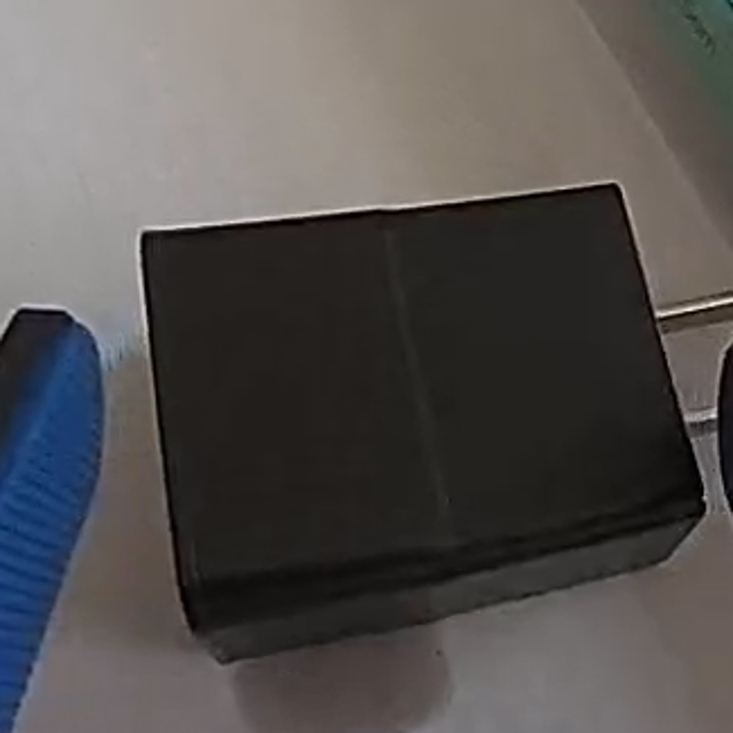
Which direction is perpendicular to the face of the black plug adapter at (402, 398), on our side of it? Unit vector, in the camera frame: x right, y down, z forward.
(0.02, -0.34, -0.94)

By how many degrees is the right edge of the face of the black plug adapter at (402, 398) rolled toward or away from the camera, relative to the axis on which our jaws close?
away from the camera by 2°

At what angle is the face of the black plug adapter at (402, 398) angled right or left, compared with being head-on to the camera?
right by 2°

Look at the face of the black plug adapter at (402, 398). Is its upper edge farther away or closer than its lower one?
farther away

